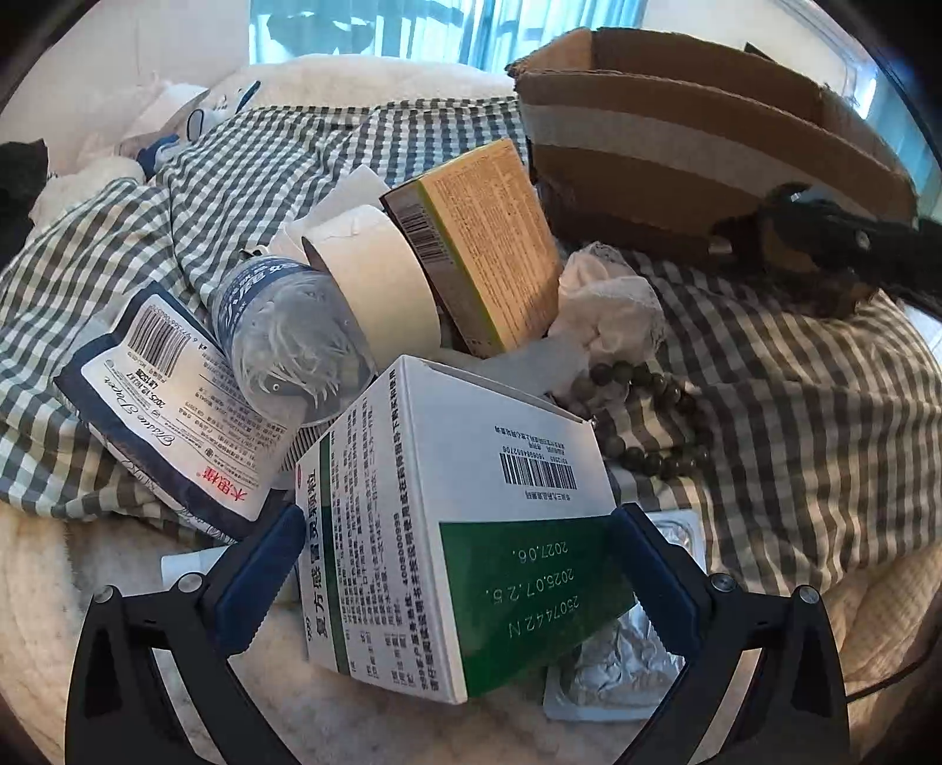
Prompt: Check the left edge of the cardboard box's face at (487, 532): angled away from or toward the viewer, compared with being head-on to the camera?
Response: toward

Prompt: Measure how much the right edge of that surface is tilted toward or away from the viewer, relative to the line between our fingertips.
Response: 36° away

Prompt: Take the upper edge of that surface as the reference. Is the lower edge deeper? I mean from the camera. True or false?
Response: false

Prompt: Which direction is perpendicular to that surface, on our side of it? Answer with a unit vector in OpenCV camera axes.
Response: (0.63, -0.45, -0.63)

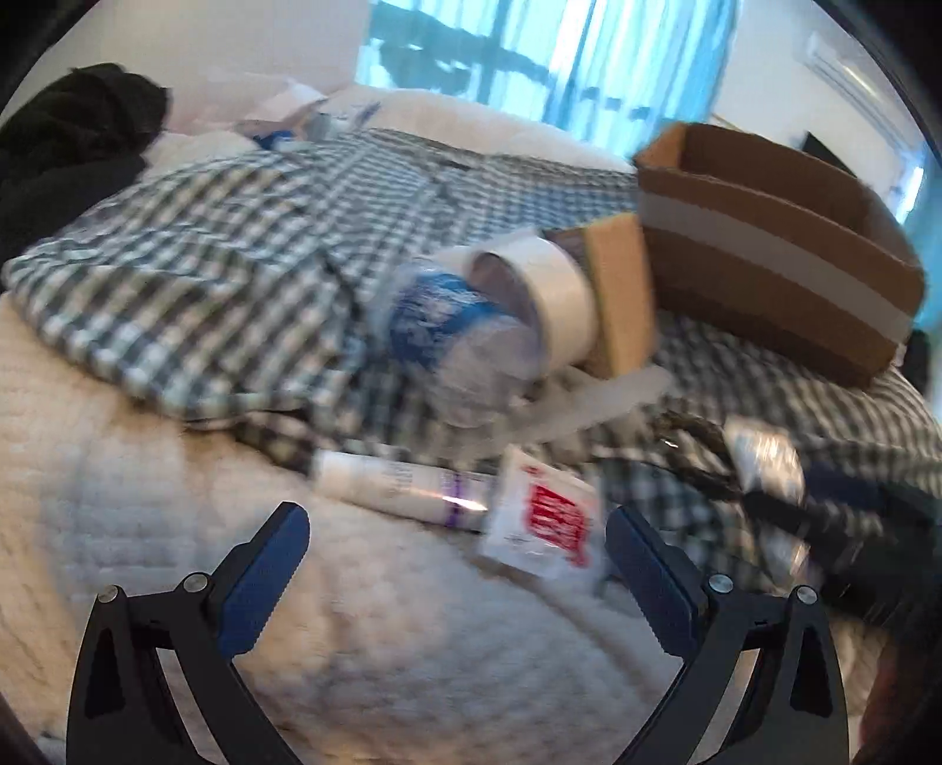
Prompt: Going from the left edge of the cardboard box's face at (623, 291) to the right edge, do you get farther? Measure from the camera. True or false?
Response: true

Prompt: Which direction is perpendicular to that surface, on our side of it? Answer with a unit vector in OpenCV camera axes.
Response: (0.62, 0.12, -0.78)

